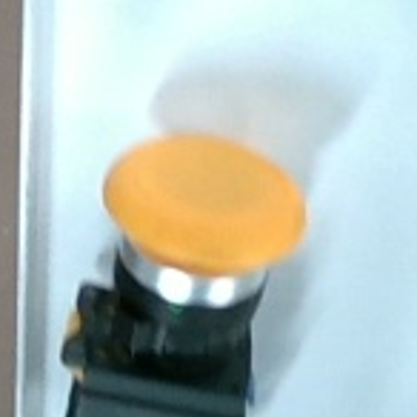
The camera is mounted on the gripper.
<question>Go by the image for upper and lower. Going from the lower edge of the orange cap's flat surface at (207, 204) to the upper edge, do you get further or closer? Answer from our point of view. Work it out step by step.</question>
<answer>Normal (right, down, forward): [0.16, -0.56, -0.82]
Result: further</answer>
